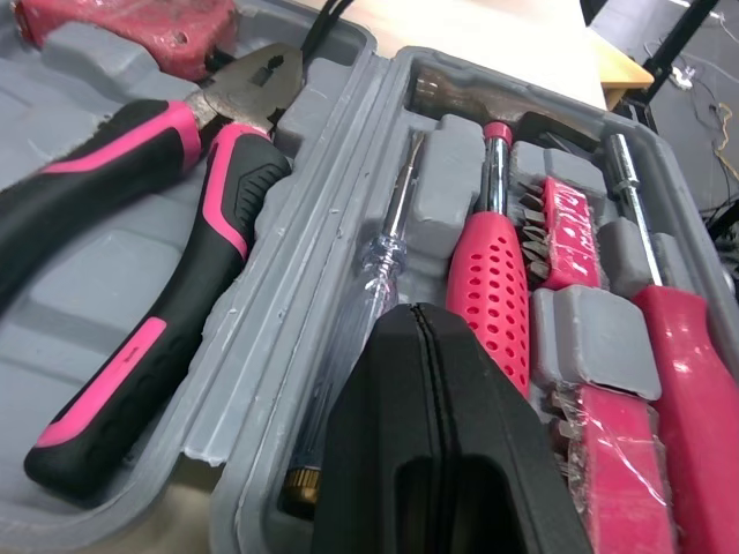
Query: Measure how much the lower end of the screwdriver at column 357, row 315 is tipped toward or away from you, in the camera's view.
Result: toward me by 39 degrees
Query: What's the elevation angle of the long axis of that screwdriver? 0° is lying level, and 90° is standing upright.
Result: 5 degrees
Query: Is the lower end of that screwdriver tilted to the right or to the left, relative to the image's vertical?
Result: to the left
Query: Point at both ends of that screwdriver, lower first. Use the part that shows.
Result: column 281, row 510 and column 429, row 134
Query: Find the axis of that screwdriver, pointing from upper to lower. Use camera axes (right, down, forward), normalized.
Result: [-0.30, 0.74, -0.60]
